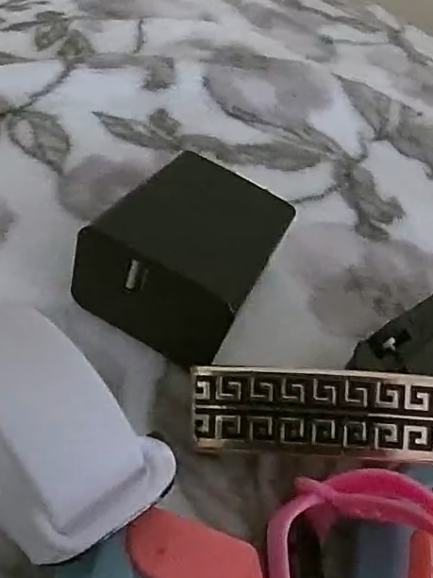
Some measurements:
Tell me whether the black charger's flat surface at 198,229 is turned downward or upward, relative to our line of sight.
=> up
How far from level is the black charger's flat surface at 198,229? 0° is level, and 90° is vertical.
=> 6 deg
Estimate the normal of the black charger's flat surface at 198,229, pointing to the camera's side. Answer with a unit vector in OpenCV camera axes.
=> [0.31, -0.65, -0.70]
